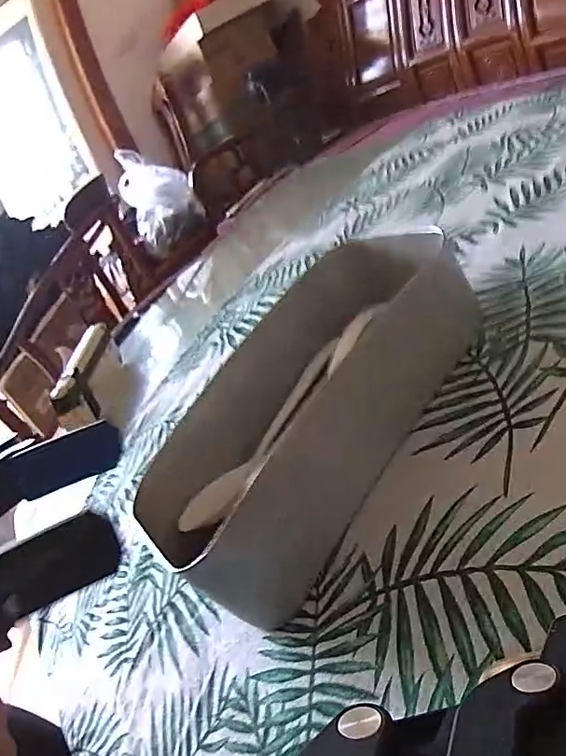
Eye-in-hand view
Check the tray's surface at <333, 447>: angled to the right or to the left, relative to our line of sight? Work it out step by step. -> Normal (right, down, forward): x=0.48, y=0.11, z=-0.87
Result: right
